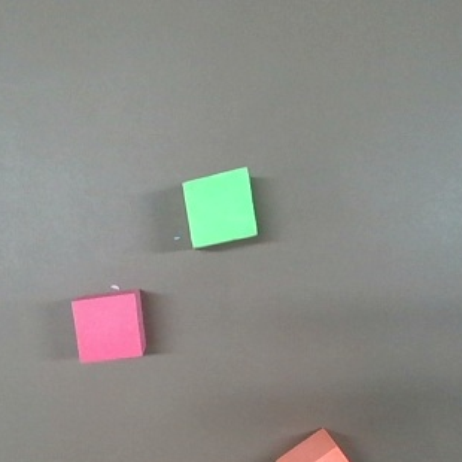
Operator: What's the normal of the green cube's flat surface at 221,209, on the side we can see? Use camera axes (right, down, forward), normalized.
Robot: x=0.06, y=-0.03, z=-1.00
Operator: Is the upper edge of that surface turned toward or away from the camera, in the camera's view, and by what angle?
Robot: away from the camera by 4 degrees
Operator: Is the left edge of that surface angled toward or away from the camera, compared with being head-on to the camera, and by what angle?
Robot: toward the camera by 3 degrees
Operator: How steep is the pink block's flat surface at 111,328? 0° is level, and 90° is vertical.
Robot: 3 degrees
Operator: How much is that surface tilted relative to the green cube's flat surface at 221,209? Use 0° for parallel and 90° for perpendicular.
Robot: 3 degrees
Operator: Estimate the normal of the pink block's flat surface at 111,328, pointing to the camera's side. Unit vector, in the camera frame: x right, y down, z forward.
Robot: x=0.03, y=-0.07, z=-1.00
